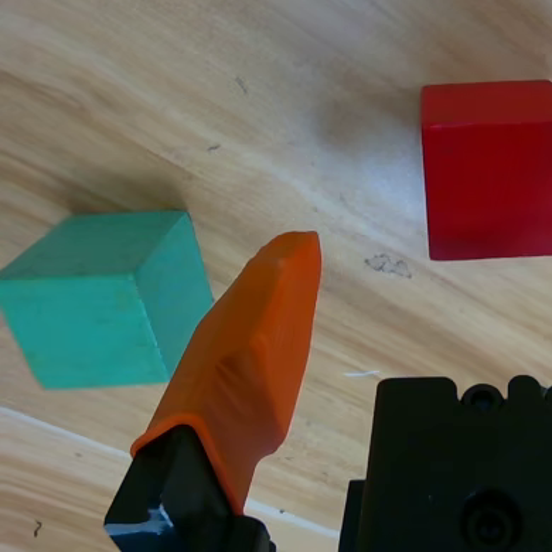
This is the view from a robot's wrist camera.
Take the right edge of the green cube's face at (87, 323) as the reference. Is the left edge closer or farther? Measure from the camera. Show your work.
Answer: Normal (right, down, forward): (-0.21, 0.52, -0.83)
Result: farther
